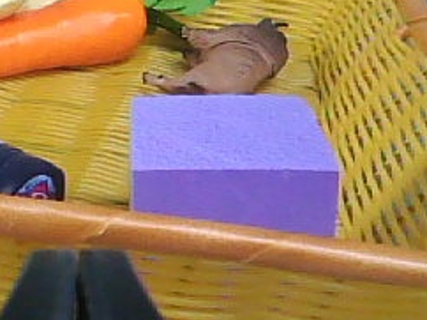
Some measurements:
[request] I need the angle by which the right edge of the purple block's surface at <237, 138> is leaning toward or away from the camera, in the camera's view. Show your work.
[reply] Normal (right, down, forward): [0.04, -0.88, -0.47]
Result: away by 6°
